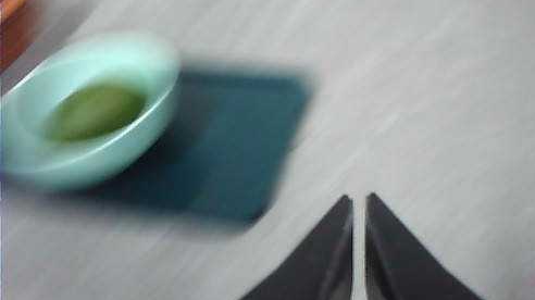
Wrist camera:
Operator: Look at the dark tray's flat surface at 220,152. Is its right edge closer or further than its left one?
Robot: Closer
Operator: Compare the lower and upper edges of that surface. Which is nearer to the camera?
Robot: Lower
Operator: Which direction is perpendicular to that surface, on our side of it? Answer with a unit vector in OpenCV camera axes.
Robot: (-0.18, -0.63, -0.75)
